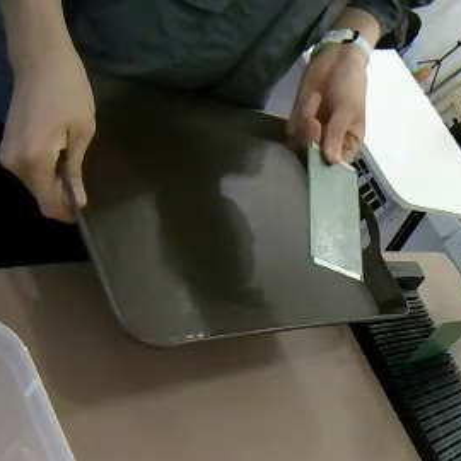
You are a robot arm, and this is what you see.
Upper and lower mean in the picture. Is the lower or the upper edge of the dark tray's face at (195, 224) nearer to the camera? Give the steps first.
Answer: Normal (right, down, forward): (0.60, -0.58, -0.56)
Result: The lower edge
